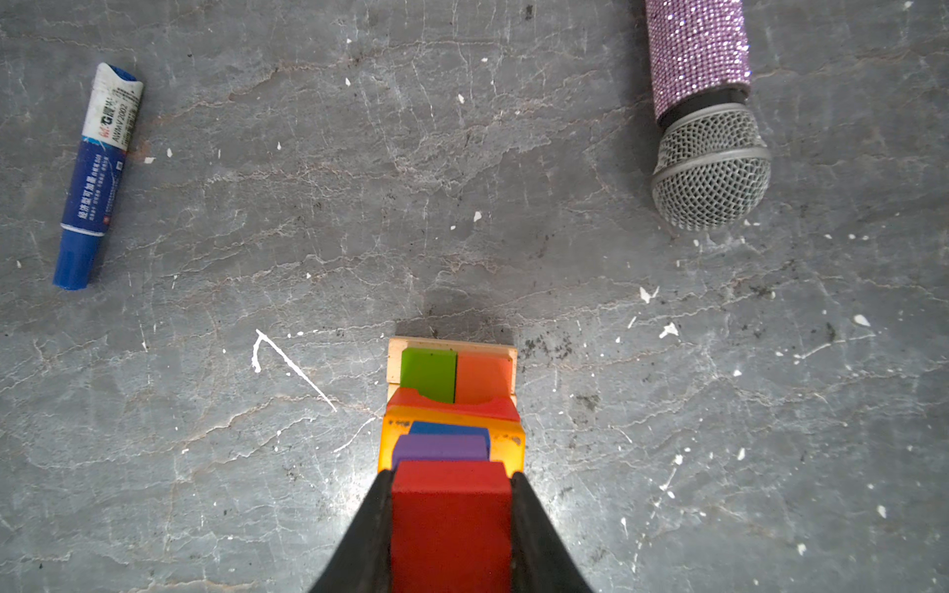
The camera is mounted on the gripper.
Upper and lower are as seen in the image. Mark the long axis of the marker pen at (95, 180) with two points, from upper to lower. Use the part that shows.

(119, 69) and (70, 290)

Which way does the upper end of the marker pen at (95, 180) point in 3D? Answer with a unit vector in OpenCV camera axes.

x=0.27, y=-0.96, z=-0.02

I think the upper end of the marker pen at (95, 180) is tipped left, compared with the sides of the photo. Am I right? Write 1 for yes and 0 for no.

0

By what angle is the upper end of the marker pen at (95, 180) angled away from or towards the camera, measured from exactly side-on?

0 degrees.

